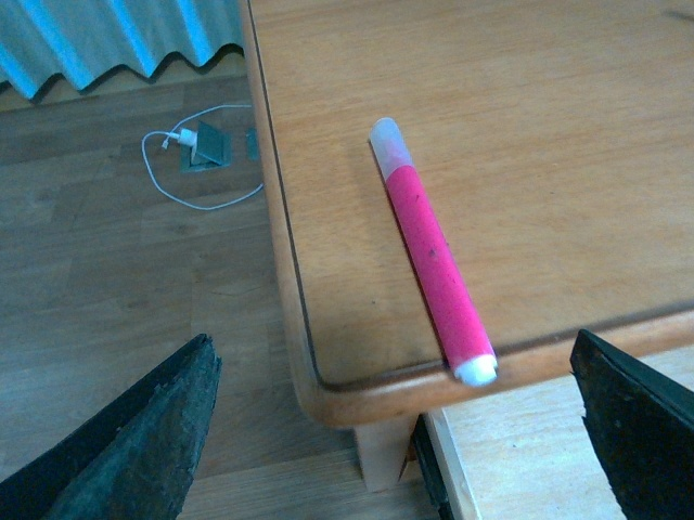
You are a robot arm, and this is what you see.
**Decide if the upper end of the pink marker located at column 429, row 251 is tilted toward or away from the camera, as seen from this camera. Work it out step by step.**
Ends: upper column 378, row 120; lower column 480, row 385
Axis, lower to upper (right, down, forward): x=-0.19, y=-0.79, z=0.59
Result: Away from the camera

